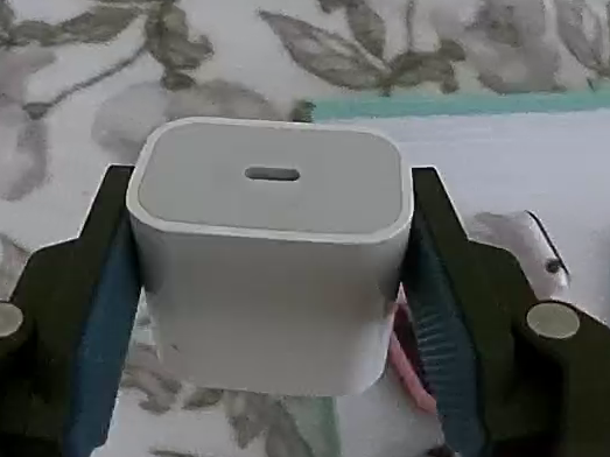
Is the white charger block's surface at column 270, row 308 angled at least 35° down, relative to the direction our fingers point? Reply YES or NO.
NO
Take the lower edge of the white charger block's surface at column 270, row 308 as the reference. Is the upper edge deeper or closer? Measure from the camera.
closer
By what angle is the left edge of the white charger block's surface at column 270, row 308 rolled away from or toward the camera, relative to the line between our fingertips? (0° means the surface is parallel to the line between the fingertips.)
4° away
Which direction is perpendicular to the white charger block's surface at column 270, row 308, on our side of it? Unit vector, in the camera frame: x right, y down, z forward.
(-0.02, 0.73, -0.69)
